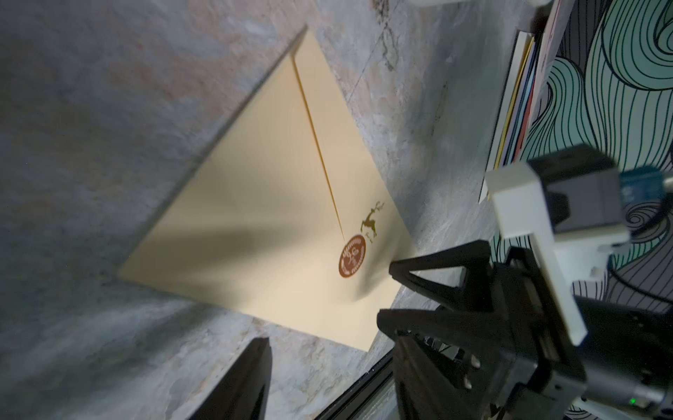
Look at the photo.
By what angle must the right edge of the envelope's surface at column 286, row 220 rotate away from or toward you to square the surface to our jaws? Turn it toward me by 44 degrees.
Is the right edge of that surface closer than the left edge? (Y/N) N
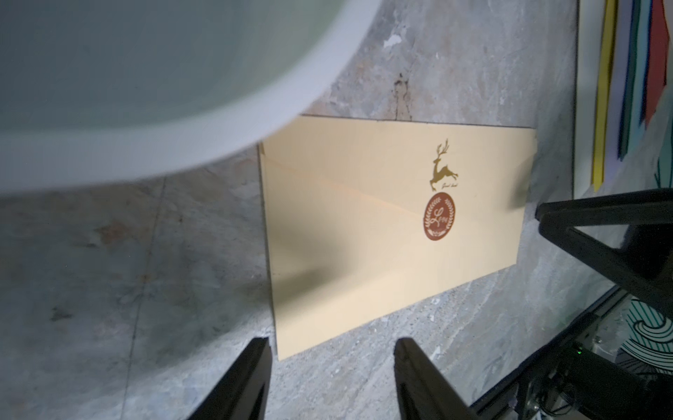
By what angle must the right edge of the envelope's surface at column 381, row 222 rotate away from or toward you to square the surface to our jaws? Turn it toward me by 27 degrees.
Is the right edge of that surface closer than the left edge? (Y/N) N
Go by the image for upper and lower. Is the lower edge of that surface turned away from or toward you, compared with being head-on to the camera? Away.
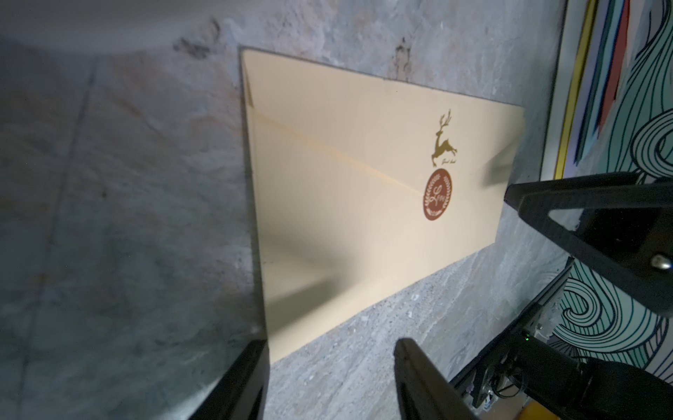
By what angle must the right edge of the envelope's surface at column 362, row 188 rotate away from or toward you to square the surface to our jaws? Turn it toward me by 34 degrees.
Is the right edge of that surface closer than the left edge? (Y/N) N
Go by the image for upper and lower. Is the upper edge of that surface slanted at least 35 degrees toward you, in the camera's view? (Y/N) N
